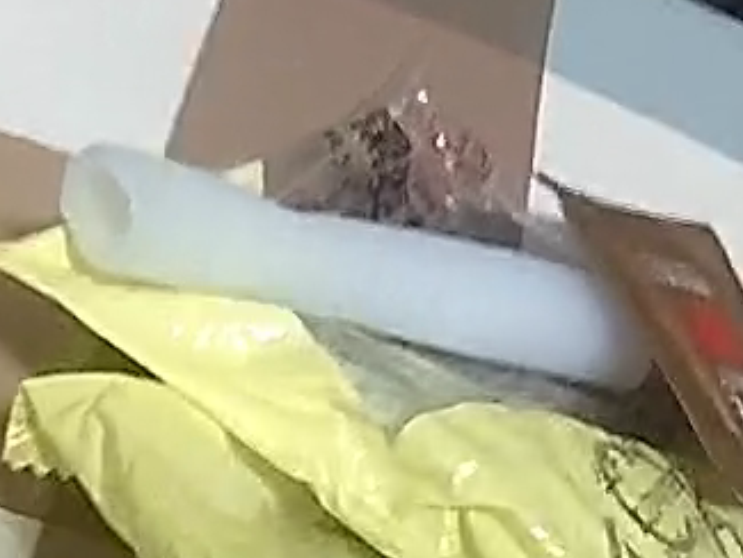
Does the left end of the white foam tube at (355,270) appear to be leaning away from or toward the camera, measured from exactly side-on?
toward the camera
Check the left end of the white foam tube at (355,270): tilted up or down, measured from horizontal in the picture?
up
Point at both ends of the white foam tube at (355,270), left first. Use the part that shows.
(58,197) and (650,353)
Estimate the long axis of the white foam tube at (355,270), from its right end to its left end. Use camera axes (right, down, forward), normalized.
[-0.90, -0.24, -0.36]
